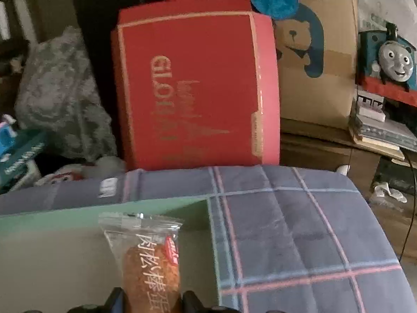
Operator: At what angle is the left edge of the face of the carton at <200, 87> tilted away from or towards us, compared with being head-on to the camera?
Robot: away from us by 6°
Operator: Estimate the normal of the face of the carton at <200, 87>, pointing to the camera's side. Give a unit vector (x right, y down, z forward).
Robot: [-0.09, 0.22, -0.97]
